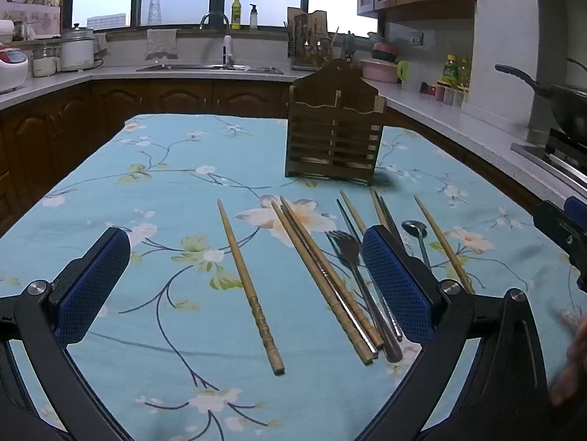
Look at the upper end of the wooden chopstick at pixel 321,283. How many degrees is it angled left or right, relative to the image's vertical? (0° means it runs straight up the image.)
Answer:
Left by 31°
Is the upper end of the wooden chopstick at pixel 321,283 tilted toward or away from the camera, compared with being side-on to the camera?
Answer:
Away
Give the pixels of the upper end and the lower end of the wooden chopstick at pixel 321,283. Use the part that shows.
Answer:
271,200 and 370,362
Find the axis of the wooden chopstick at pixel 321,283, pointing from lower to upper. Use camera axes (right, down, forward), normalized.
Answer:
x=-0.37, y=-0.56, z=0.74
